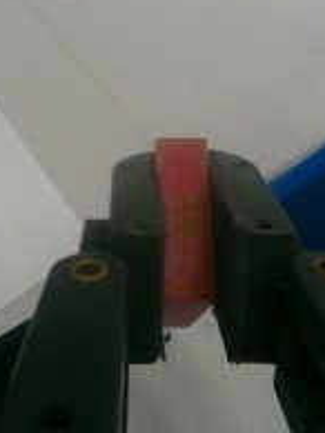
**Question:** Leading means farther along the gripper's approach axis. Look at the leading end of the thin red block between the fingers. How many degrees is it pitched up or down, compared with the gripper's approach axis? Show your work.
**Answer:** Ends: upper (180, 137); lower (193, 305)
Axis, lower to upper (right, down, forward): [-0.04, -0.89, 0.46]
Fingers: [-0.05, -0.40, 0.91]
Result: 39 degrees up

